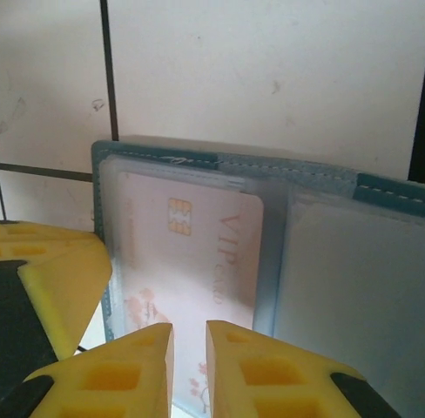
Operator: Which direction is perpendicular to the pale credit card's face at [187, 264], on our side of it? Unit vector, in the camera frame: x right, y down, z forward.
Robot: (-0.51, 0.25, -0.82)
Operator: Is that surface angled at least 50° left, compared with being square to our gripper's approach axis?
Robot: No
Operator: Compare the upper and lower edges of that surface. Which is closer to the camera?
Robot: Upper
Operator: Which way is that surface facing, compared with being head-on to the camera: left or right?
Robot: Left
